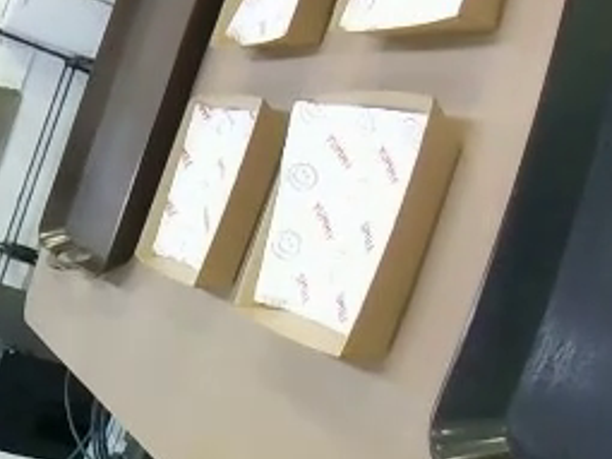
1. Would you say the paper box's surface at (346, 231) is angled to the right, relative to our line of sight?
no
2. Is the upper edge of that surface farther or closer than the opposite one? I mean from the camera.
farther
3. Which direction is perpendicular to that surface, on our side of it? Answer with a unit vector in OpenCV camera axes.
(-0.81, -0.32, -0.49)
